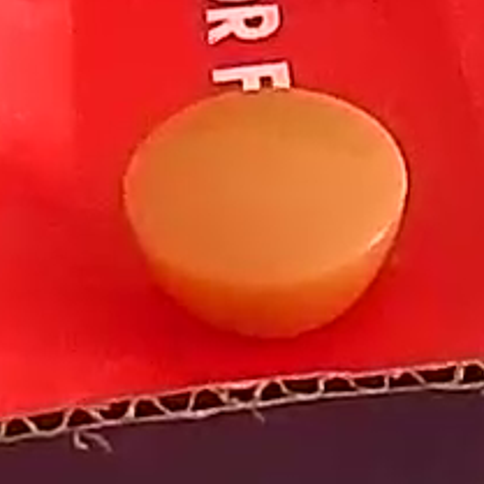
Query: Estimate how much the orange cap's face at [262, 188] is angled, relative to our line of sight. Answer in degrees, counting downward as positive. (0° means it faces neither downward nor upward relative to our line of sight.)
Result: -44
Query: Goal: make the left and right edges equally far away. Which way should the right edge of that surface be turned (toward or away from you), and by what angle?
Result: turn it 3 degrees away from me
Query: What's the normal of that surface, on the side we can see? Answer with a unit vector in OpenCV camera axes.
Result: x=-0.05, y=-0.67, z=-0.74
